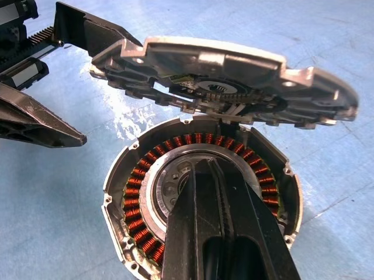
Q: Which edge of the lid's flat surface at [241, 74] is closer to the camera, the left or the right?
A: Right
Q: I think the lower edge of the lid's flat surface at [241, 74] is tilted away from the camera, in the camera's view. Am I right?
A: Yep
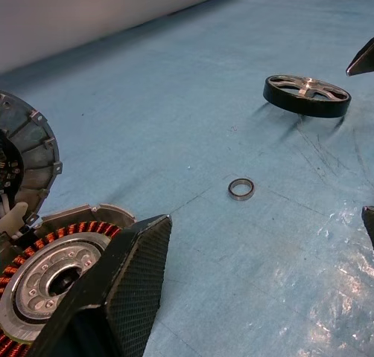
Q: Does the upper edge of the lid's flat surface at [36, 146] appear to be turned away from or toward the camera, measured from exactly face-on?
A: Toward
